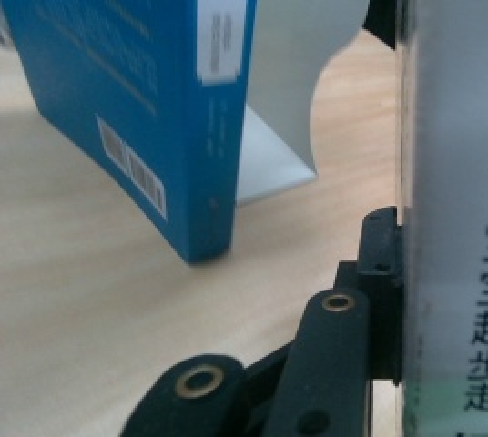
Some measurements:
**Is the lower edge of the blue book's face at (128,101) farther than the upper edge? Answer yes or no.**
Yes.

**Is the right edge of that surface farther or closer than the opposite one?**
Closer.

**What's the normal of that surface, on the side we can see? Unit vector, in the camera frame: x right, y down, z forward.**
x=-0.78, y=0.42, z=-0.47

